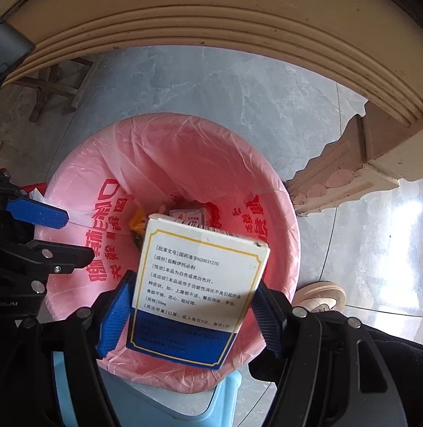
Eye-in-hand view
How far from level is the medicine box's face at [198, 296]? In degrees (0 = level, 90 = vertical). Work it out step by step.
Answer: Normal (right, down, forward): [-0.01, -0.08, -1.00]
Up: [-0.01, -0.14, -0.99]
Result: 4°.
